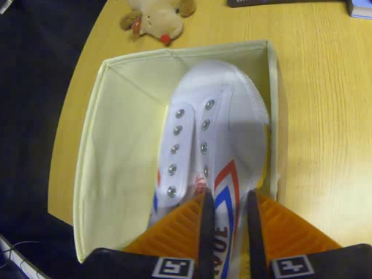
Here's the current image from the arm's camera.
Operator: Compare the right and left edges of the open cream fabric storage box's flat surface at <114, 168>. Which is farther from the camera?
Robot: Right.
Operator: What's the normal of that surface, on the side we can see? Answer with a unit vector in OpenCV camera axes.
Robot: (0.87, 0.03, -0.50)
